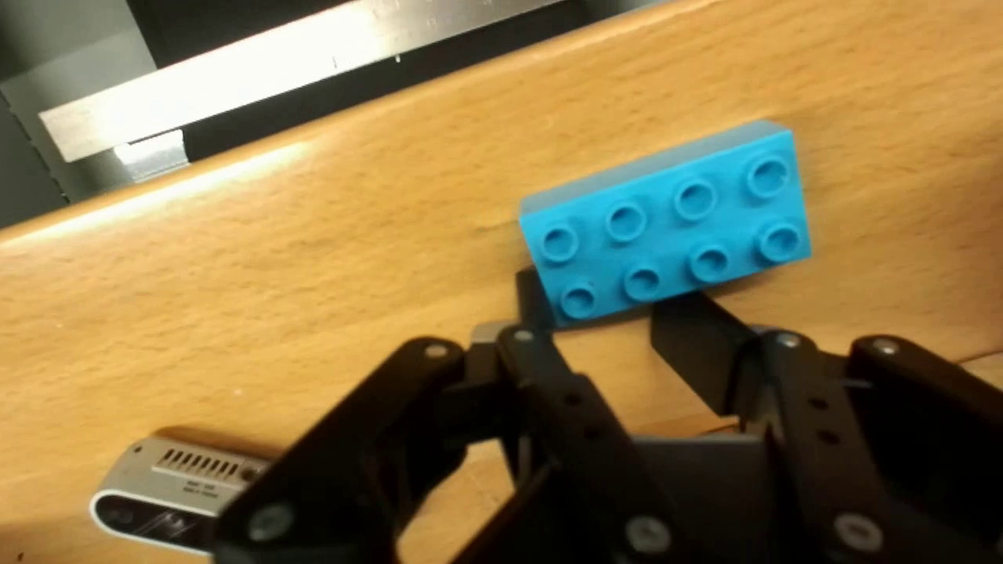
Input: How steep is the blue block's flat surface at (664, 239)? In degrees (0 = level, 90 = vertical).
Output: 2°
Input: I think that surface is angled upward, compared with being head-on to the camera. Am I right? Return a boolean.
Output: False
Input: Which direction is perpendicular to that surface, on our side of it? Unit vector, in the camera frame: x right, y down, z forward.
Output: (-0.08, 0.36, -0.93)
